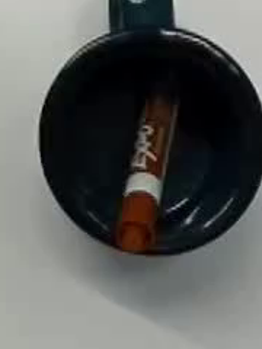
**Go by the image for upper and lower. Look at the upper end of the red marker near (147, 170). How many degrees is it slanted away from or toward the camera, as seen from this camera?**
Away by 49°.

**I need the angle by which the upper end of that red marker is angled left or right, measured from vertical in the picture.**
Right by 12°.

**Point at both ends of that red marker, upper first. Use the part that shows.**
(164, 85) and (130, 252)

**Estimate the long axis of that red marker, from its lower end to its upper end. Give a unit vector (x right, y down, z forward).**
x=0.15, y=-0.65, z=0.75

